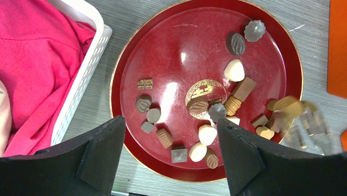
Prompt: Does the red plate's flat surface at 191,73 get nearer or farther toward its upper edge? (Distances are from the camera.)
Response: nearer

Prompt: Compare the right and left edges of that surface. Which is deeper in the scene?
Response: right

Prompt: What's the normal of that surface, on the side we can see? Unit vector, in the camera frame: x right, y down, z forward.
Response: [0.09, 0.31, -0.95]

